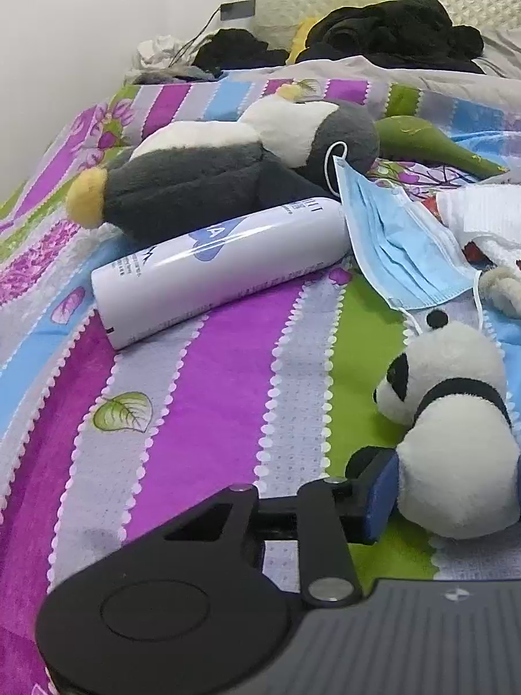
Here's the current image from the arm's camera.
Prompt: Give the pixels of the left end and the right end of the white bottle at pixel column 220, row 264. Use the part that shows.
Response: column 100, row 316 and column 346, row 223

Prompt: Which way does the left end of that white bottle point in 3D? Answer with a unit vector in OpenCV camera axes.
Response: [-0.89, 0.39, -0.24]

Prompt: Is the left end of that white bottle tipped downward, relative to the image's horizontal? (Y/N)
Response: Y

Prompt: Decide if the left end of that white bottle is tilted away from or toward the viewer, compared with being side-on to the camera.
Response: toward

